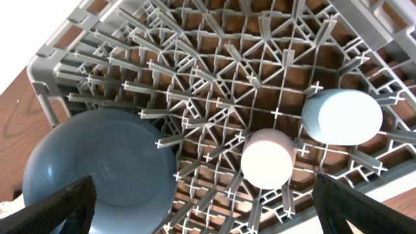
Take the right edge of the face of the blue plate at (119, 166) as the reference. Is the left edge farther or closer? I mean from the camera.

Closer.

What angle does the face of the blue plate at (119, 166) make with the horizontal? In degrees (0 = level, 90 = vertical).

69°.

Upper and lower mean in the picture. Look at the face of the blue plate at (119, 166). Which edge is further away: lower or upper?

Upper.

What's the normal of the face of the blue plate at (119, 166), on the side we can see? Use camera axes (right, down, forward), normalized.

x=0.61, y=-0.51, z=-0.60

